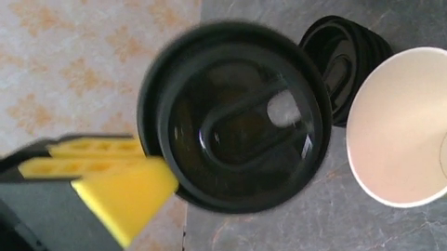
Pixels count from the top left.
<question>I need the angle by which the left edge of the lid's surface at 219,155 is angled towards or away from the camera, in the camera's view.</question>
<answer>Away by 2°.</answer>
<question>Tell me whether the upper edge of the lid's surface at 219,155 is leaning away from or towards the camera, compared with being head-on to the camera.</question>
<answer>Towards.</answer>
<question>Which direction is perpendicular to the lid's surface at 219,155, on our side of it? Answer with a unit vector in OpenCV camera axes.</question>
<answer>[-0.03, 0.13, -0.99]</answer>
